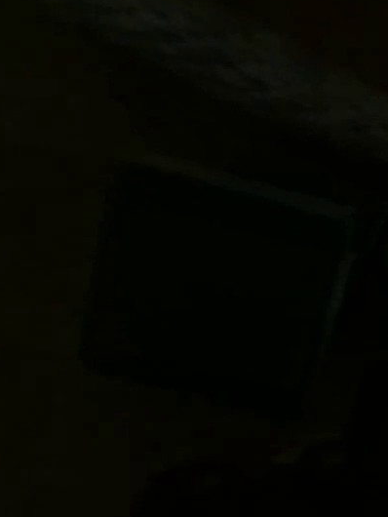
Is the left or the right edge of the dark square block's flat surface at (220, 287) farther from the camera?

Left

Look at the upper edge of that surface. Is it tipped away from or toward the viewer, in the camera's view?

Toward

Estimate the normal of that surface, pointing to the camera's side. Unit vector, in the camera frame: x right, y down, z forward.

x=-0.27, y=0.11, z=-0.96

